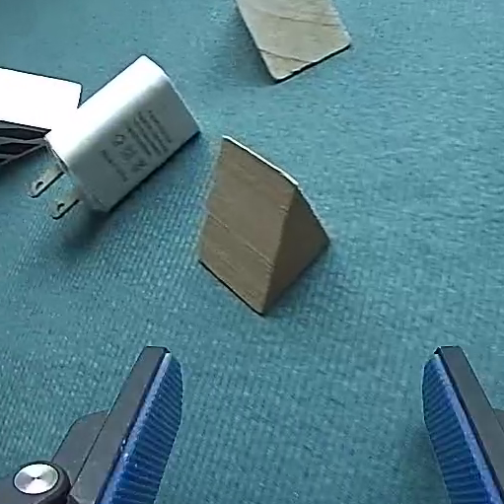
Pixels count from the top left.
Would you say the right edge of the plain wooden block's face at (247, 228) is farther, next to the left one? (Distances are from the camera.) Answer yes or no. No.
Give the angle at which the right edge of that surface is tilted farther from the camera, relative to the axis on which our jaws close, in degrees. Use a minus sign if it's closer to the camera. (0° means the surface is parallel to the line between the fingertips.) -45
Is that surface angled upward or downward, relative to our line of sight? Down.
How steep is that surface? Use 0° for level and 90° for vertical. 45°.
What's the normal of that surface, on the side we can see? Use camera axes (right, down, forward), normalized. [-0.77, 0.17, -0.62]
